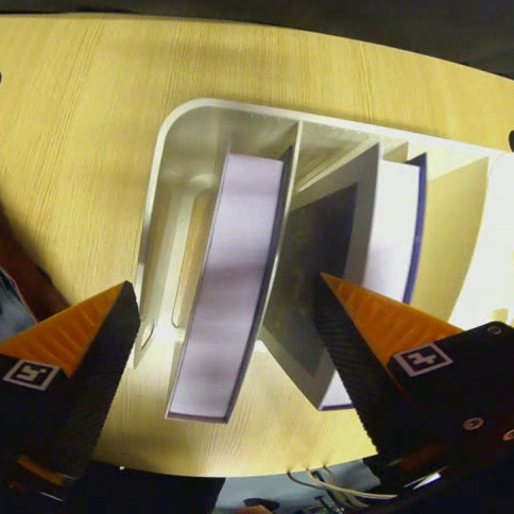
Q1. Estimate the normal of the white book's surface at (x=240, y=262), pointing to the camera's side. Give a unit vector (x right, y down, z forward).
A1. (0.16, 0.04, -0.99)

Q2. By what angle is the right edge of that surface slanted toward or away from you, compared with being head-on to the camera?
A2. 6° away

